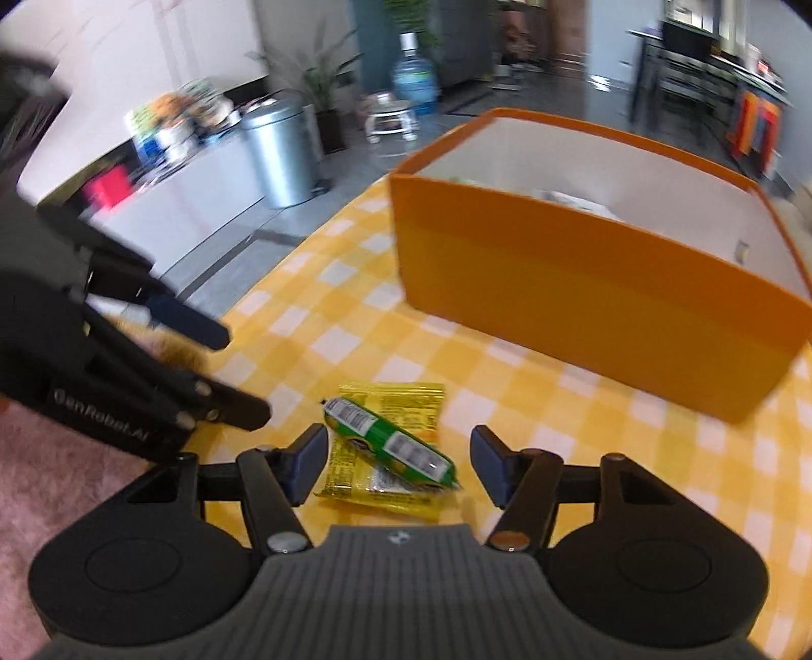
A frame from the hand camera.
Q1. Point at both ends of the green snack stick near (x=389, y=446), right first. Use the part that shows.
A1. (x=458, y=486) and (x=322, y=403)

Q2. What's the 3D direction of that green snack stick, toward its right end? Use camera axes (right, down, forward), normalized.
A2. x=0.82, y=0.38, z=-0.44

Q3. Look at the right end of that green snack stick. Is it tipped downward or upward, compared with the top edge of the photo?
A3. Downward.

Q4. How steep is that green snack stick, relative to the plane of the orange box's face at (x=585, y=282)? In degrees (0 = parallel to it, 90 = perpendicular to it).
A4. 4 degrees.

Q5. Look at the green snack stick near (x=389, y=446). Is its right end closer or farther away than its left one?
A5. Closer.

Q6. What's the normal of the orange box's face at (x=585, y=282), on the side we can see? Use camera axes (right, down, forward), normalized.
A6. x=-0.51, y=0.64, z=-0.57

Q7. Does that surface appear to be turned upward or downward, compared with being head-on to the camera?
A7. Downward.

